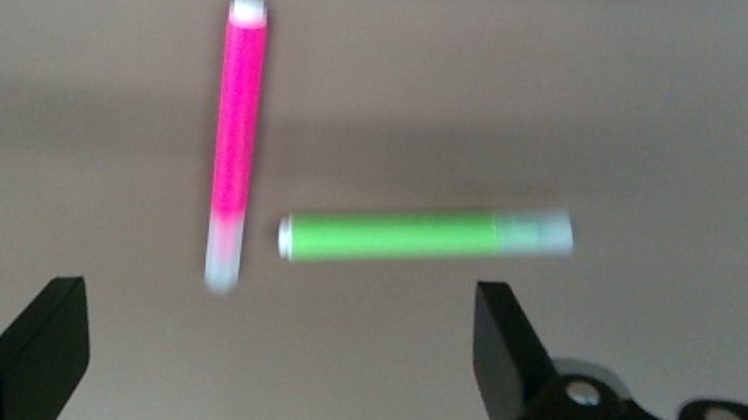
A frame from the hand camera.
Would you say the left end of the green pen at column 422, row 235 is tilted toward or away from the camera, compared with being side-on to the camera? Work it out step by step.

Ends: left column 279, row 239; right column 572, row 230
Axis, right to left (right, down, forward): x=-1.00, y=0.04, z=-0.07
Result: toward

